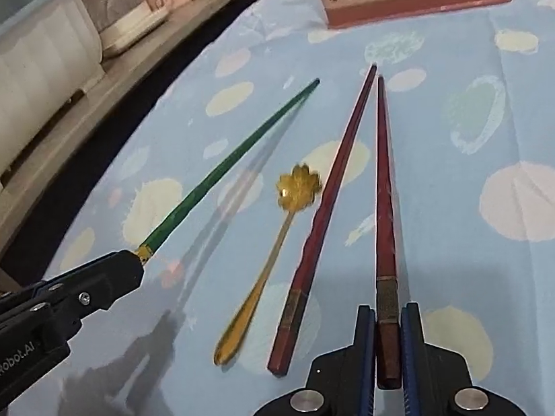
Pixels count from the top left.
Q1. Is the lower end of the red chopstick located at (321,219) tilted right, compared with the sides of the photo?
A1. No.

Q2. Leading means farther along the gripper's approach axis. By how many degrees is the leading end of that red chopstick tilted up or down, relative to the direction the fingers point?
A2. Up by 35°.

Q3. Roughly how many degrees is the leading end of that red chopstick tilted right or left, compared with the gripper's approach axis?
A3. Right by 10°.

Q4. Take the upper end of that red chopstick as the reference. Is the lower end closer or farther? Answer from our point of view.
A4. Closer.

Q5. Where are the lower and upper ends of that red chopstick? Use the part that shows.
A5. (275,375) and (374,64)

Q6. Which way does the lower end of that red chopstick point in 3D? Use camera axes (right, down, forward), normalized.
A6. x=-0.31, y=0.75, z=-0.59

